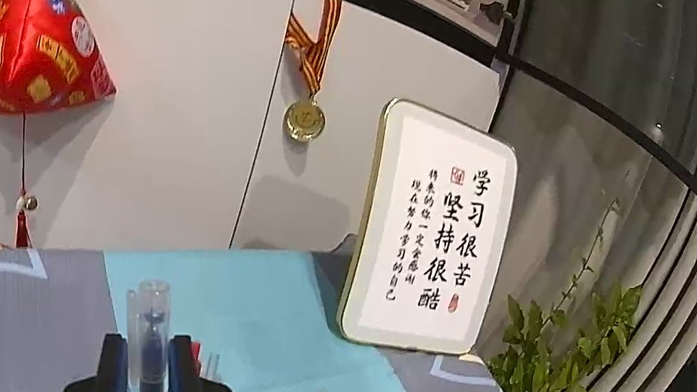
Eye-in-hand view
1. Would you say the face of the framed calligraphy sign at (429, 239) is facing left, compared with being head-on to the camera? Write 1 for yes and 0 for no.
0
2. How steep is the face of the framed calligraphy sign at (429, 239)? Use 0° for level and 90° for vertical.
64 degrees.
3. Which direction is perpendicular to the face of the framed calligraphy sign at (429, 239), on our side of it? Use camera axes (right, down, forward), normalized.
x=0.39, y=0.05, z=-0.92
